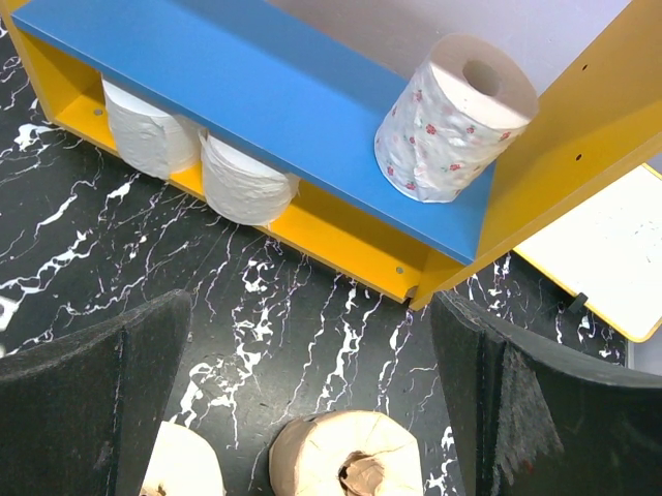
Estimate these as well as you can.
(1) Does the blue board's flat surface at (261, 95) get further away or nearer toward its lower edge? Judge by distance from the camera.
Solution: Nearer.
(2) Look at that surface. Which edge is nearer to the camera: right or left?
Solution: Left.
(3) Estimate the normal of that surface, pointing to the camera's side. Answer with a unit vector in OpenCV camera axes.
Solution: [0.29, -0.43, -0.86]
